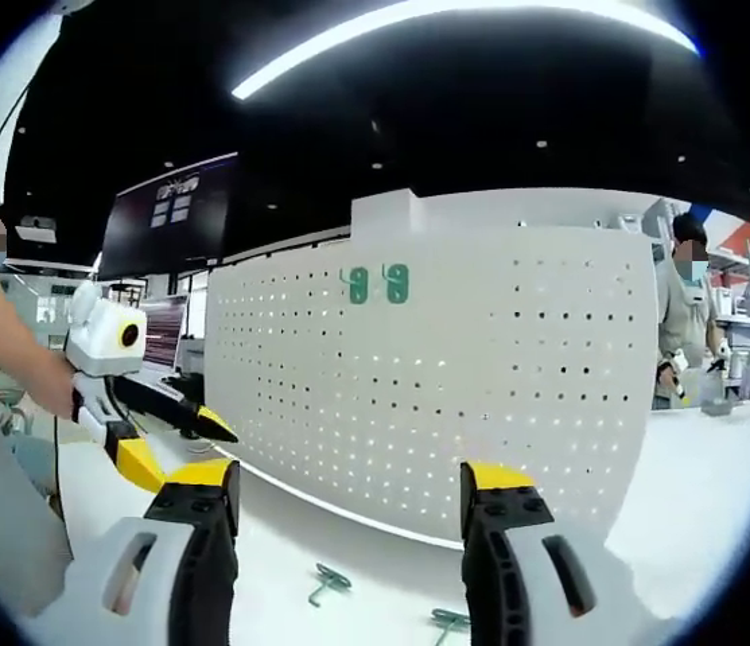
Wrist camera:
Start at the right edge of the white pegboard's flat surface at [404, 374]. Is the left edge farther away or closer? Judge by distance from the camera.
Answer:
farther away
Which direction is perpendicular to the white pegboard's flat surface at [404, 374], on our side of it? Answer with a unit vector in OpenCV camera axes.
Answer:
(-0.46, -0.05, -0.89)
